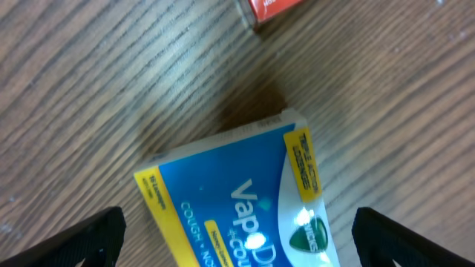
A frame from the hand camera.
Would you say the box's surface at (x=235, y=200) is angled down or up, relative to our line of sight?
Down.
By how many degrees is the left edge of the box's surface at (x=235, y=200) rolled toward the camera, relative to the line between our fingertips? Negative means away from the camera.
1
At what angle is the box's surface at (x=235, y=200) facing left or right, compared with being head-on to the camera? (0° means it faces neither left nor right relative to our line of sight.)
Right by 1 degree.
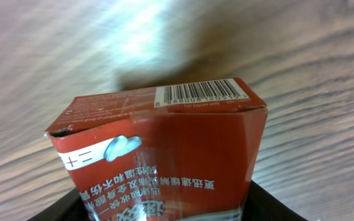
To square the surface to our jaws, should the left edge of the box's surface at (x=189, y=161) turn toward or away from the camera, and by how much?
Turn it toward the camera by 8 degrees.
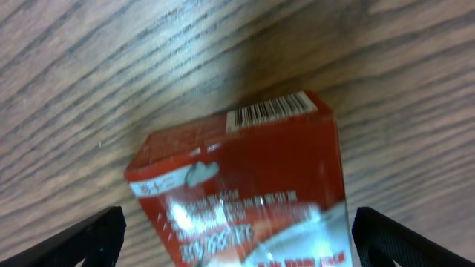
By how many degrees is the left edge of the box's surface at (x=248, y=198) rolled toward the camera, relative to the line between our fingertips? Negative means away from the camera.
0
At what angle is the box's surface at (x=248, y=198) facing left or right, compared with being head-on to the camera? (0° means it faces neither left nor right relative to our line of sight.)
Right by 3 degrees.
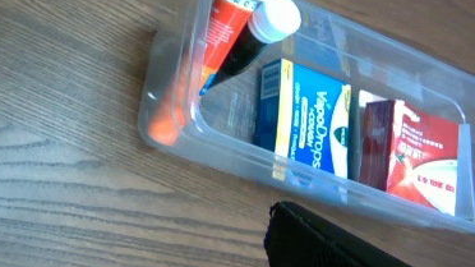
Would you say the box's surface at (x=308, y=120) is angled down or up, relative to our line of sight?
Up.
